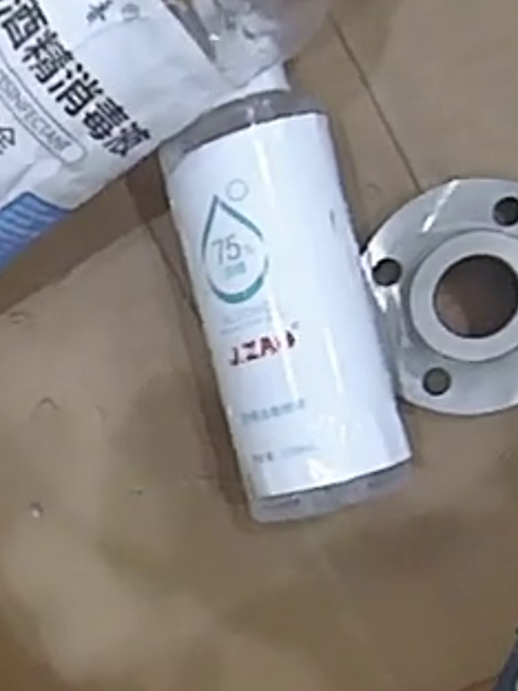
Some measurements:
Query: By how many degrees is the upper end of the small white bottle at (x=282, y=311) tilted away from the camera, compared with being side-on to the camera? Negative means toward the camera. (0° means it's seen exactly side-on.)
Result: 3
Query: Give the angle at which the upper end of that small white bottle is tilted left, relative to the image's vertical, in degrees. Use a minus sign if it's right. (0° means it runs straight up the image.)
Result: 13
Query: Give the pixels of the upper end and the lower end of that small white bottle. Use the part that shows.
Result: (x=232, y=98) and (x=329, y=513)
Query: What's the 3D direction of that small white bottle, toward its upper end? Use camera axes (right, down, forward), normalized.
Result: (-0.25, -0.97, 0.02)
